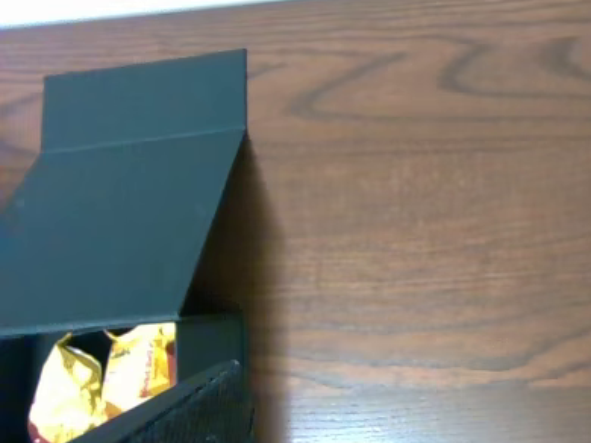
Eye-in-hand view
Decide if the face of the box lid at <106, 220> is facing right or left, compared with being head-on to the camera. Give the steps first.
Normal (right, down, forward): [-0.40, -0.59, -0.70]
Result: left
